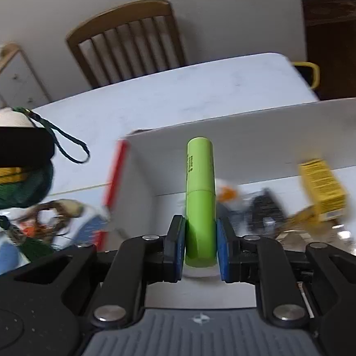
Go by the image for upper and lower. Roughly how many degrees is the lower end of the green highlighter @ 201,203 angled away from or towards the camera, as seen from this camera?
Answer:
towards by 34°
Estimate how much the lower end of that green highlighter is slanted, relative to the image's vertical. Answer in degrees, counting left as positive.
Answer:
1
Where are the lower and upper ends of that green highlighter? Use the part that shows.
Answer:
200,269 and 201,137
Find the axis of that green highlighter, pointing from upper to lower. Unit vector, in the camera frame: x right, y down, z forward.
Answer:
(-0.06, 0.79, -0.61)
